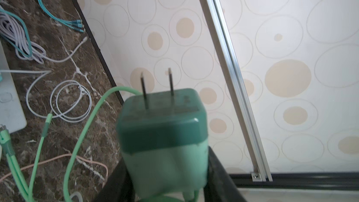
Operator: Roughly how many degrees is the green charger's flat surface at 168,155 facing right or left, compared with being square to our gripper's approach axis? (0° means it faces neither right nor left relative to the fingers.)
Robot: 0°
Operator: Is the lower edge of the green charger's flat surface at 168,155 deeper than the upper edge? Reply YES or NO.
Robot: YES
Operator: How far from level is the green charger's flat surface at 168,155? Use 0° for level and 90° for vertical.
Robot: 72°
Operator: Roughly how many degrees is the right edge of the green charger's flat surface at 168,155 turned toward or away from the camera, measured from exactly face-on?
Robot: 1° away
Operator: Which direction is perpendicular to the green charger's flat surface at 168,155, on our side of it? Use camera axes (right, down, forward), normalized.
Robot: x=0.08, y=0.46, z=-0.88
